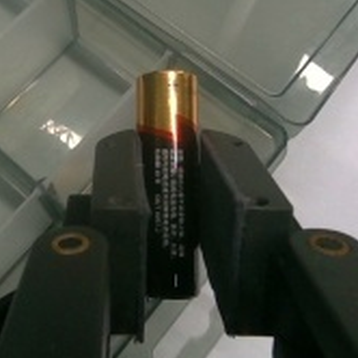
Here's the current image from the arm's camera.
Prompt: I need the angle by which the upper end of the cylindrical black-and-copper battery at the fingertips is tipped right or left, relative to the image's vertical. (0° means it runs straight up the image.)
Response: left by 1 degree

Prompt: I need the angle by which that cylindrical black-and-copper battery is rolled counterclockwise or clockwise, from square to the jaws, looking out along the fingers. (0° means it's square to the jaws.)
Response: counterclockwise by 1 degree

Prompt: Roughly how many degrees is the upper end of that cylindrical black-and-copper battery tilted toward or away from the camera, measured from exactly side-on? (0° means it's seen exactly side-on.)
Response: away by 2 degrees

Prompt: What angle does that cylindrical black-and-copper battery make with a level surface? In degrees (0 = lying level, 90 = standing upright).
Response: 13 degrees

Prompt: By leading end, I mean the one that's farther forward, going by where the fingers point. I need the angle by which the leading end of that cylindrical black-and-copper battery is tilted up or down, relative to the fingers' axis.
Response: up by 66 degrees

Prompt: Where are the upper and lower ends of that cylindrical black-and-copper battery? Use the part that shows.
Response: (169, 71) and (175, 296)

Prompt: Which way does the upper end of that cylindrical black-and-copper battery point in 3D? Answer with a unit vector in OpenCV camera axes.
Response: x=-0.02, y=-1.00, z=0.04

